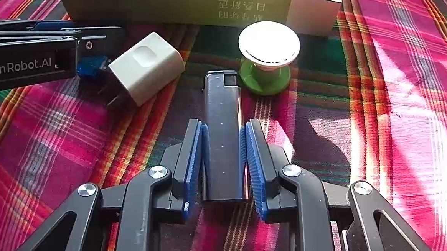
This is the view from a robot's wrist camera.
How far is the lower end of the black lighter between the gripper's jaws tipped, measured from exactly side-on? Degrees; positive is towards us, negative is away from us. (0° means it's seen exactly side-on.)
22
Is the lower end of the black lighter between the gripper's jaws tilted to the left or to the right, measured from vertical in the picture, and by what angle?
right by 2 degrees
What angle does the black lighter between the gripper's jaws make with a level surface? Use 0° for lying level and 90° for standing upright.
2 degrees
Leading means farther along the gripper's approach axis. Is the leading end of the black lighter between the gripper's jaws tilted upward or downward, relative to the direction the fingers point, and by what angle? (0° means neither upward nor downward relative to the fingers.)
up by 38 degrees
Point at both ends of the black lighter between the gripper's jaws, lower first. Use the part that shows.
[227, 202] and [222, 70]
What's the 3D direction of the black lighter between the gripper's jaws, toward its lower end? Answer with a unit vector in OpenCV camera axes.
(0.03, 0.92, -0.39)
